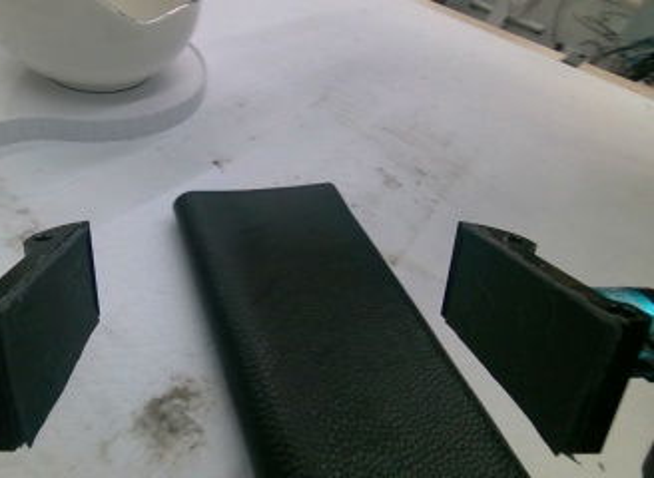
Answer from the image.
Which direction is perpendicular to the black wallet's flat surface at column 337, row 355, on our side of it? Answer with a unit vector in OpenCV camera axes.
[0.31, -0.67, -0.67]
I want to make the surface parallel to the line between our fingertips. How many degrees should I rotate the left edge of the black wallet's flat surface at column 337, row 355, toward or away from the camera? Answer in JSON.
{"turn": "away", "degrees": 9}
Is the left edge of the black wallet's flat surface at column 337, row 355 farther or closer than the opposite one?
Closer.
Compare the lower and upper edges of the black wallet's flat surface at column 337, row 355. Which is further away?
Upper.
